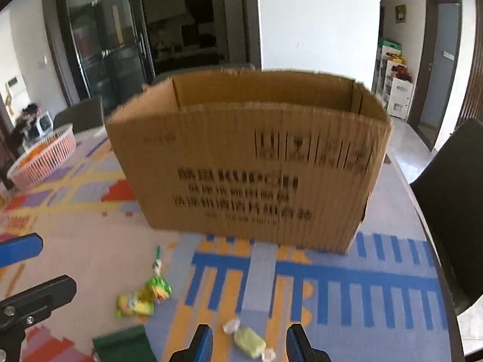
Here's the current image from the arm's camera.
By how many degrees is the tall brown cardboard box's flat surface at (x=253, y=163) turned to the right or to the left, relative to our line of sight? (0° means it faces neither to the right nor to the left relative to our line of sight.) left by 15°
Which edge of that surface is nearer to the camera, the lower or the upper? upper
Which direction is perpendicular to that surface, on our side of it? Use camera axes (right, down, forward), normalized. [-0.24, 0.61, -0.75]
